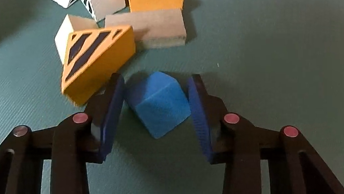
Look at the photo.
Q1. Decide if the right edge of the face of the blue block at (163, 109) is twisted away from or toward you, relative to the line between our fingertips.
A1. away from me

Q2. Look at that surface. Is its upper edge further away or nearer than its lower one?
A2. nearer

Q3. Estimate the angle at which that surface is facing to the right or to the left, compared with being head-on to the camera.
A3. to the right by 21°

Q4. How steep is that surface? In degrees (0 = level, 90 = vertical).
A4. 39°

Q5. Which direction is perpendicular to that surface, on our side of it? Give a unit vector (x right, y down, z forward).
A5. [0.38, 0.22, -0.90]

